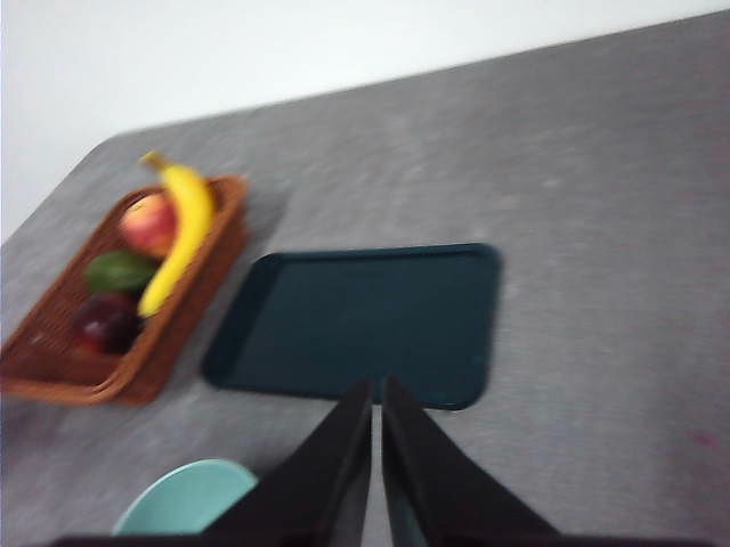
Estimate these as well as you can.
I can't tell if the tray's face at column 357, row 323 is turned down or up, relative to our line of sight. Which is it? Up
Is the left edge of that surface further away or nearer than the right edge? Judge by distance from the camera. Further away
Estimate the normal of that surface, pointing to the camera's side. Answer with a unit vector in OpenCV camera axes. [-0.34, -0.65, -0.67]
